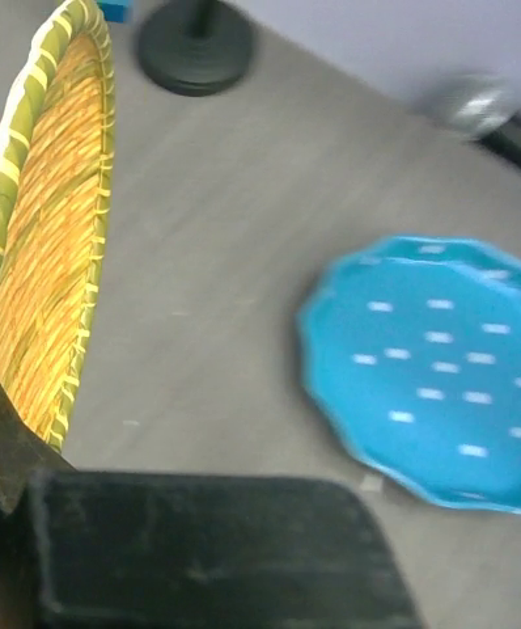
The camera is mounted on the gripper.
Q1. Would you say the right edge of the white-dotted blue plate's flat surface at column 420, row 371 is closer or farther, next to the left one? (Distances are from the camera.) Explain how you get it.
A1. Normal (right, down, forward): [0.35, -0.34, -0.87]
Result: farther

